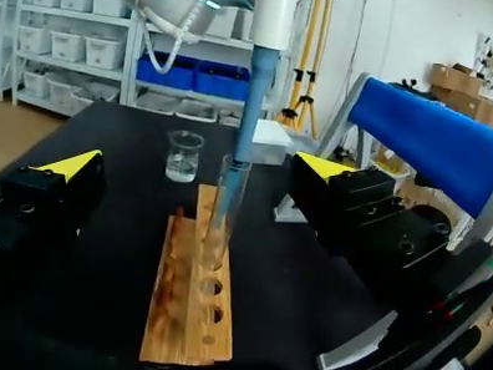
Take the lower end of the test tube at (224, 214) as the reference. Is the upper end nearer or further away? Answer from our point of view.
Nearer
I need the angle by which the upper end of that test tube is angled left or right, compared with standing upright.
2° left
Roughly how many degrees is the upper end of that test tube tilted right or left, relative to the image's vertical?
15° right
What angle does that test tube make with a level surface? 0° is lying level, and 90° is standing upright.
88°
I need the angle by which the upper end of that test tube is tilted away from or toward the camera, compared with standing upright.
0°
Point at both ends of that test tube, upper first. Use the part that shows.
(238, 158) and (208, 269)
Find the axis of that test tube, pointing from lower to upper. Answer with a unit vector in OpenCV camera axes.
(0.21, -0.82, -0.54)
